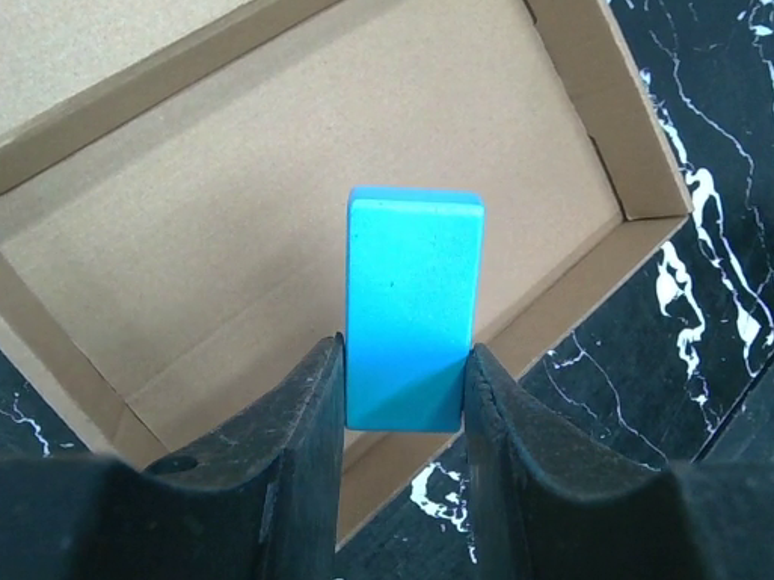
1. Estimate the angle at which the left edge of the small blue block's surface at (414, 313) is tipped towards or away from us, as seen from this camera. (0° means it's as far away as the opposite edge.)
Towards by 2 deg.
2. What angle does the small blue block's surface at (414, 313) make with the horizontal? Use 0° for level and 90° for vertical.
29 deg.
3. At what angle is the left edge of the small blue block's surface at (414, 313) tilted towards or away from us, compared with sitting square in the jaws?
Towards by 3 deg.
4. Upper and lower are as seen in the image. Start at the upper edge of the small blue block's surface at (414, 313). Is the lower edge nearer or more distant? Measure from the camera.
More distant.
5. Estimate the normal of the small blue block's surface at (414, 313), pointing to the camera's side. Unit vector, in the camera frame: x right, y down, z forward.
[0.00, 0.37, -0.93]
